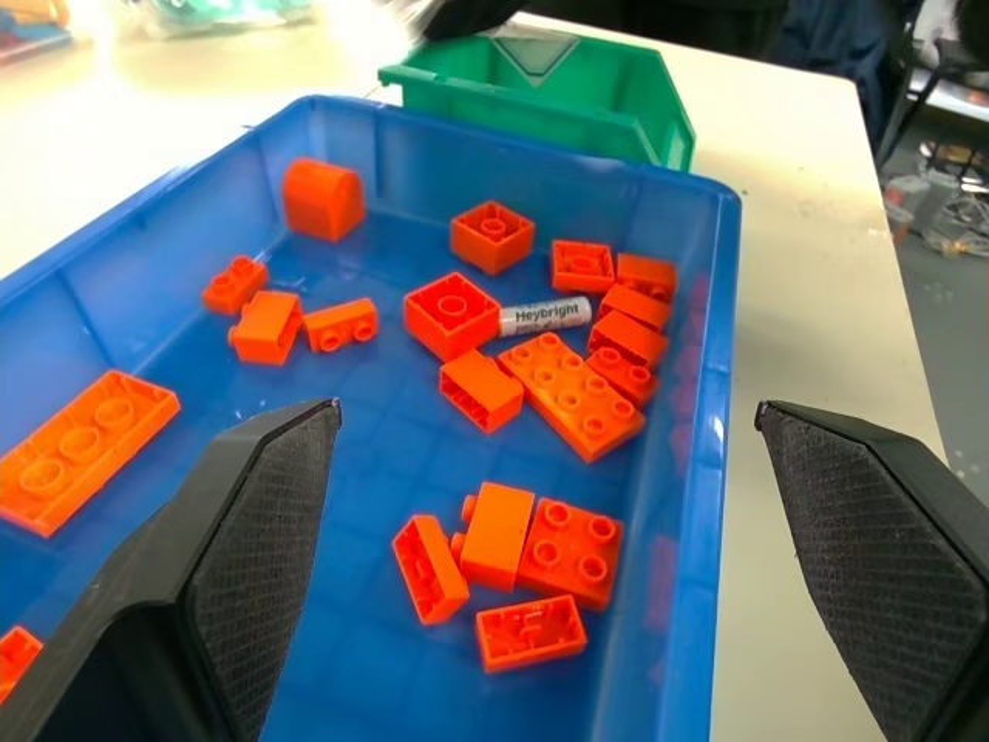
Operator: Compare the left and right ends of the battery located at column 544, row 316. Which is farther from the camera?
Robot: the right end
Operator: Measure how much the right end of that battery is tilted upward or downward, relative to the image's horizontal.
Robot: upward by 9°
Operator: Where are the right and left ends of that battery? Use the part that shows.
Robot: column 591, row 309 and column 498, row 323
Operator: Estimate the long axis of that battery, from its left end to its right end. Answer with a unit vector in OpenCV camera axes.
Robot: [0.95, -0.17, 0.28]
